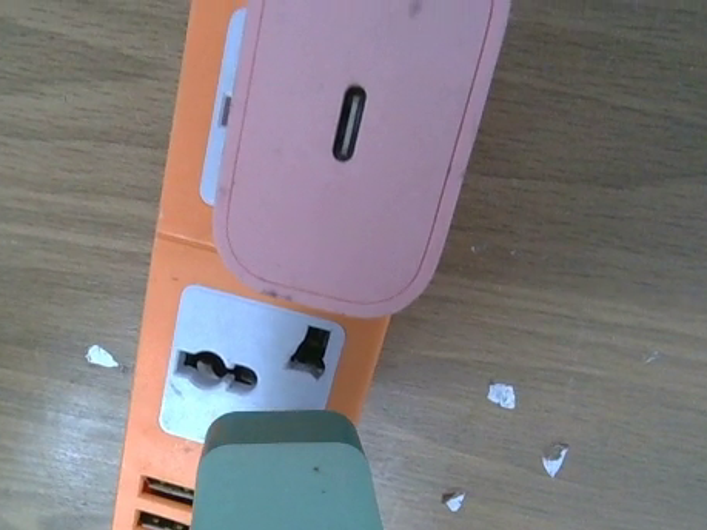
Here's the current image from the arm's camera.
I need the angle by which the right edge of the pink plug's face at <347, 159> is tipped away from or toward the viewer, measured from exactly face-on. 5° toward
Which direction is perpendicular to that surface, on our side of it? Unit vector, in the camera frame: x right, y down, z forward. (-0.08, 0.13, -0.99)
